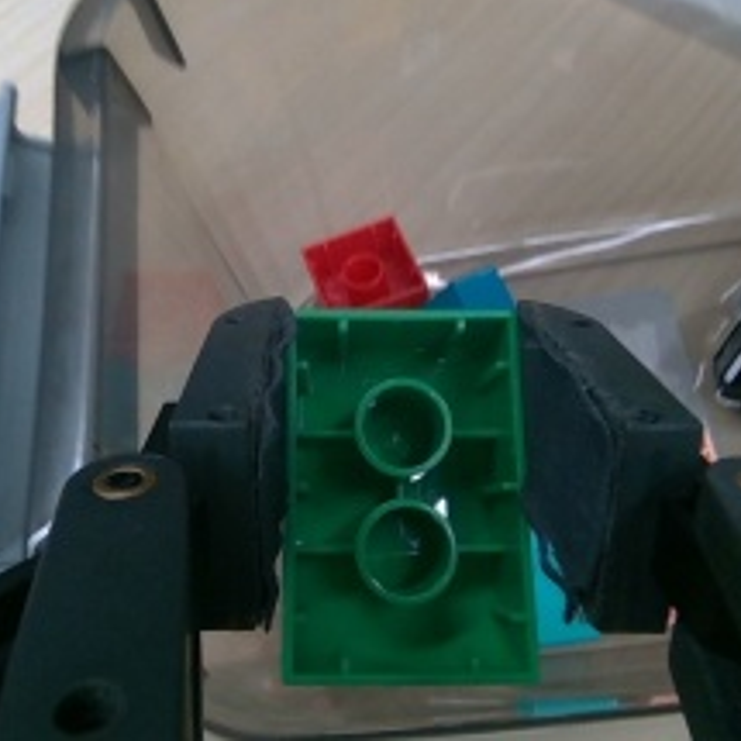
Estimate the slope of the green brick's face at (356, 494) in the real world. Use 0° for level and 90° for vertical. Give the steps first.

Normal (right, down, forward): [0.10, -0.28, -0.95]
Up: [-0.08, -0.37, -0.93]
Result: 12°

